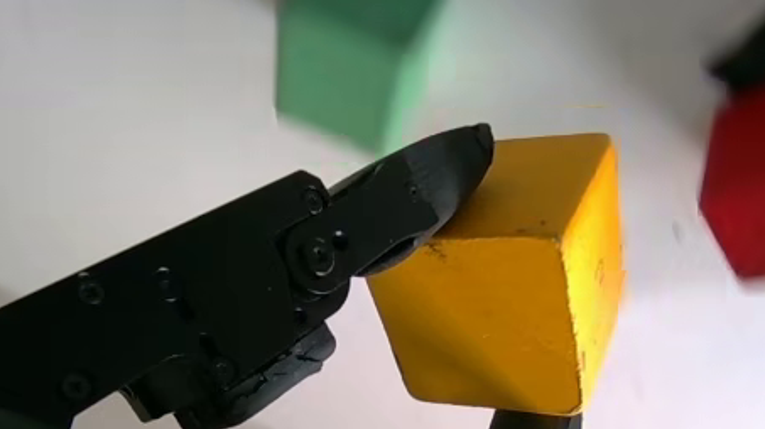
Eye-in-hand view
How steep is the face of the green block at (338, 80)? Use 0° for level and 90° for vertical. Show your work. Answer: Normal (right, down, forward): [-0.36, 0.65, -0.66]
Up: [-0.35, 0.68, -0.64]
Result: 2°
